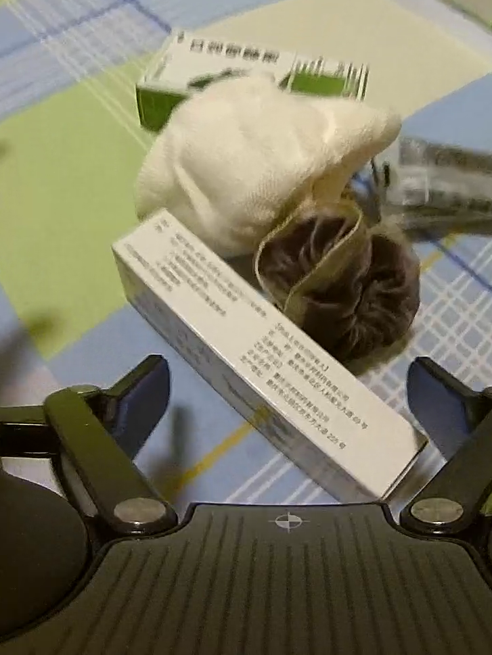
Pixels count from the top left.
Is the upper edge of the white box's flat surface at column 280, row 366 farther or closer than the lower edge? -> farther
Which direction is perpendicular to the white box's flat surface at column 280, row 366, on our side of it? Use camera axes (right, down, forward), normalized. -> x=0.04, y=-0.42, z=-0.91
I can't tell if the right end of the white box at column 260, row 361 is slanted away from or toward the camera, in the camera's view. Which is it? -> toward
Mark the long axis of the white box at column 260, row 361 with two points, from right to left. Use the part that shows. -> column 395, row 487 and column 131, row 228
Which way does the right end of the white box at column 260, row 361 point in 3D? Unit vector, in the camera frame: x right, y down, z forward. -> x=0.69, y=0.68, z=-0.27
